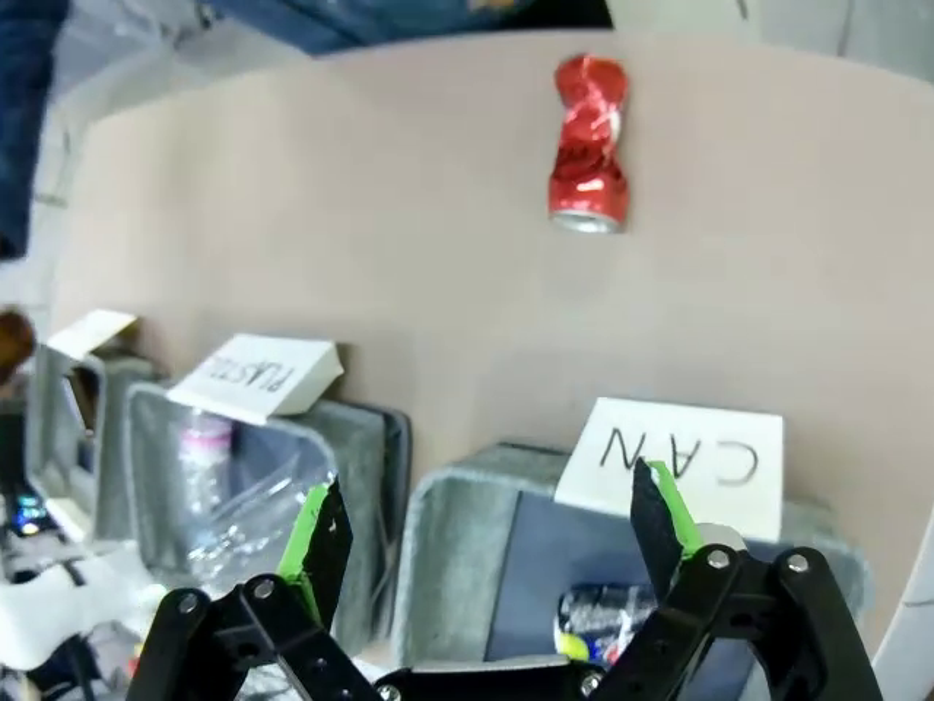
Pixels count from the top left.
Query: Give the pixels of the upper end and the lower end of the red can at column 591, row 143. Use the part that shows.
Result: column 593, row 54 and column 587, row 231
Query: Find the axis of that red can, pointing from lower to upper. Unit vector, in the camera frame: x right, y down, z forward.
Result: [0.09, -1.00, 0.02]
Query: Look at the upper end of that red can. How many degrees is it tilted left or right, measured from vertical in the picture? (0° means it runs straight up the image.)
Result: right by 2°
